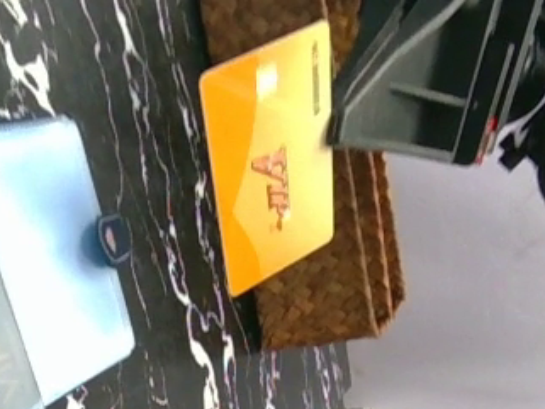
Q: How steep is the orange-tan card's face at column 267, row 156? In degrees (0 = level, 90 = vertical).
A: 41°
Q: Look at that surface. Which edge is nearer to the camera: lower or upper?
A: the upper edge
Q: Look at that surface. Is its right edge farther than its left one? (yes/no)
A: yes
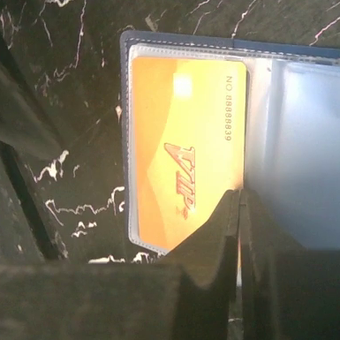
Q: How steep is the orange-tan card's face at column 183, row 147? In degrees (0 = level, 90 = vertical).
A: 4°
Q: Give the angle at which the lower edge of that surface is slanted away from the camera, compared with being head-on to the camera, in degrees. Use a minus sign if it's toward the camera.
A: 15
